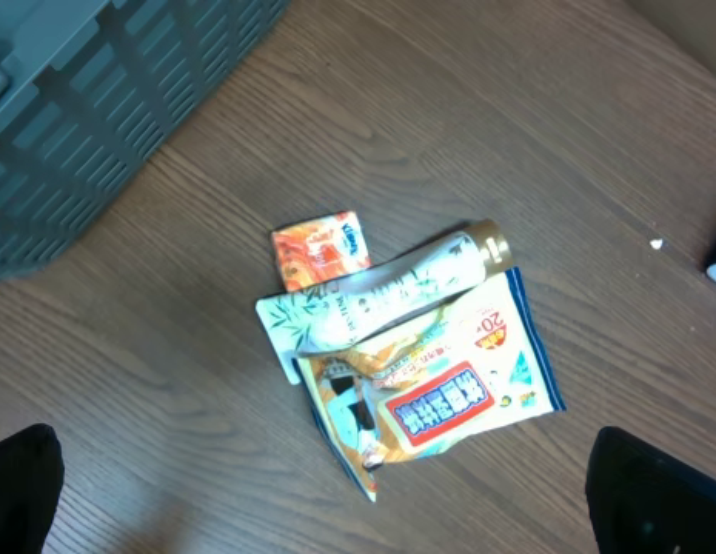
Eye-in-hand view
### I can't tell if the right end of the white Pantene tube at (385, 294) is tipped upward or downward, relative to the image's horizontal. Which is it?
up

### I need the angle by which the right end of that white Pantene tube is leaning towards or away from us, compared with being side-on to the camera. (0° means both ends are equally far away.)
away by 4 deg

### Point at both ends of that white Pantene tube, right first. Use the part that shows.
(507, 243) and (269, 341)

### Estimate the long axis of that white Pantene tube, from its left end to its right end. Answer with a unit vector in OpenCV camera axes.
[0.92, -0.39, 0.02]

